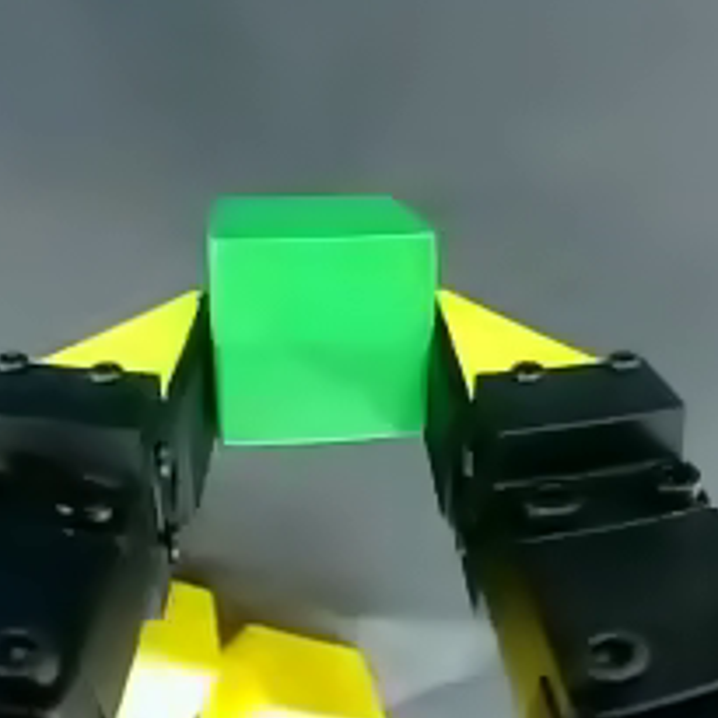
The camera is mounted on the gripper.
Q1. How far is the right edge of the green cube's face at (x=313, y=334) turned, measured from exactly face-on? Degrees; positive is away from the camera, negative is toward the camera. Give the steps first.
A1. Normal (right, down, forward): (0.12, 0.43, -0.89)
Result: 4

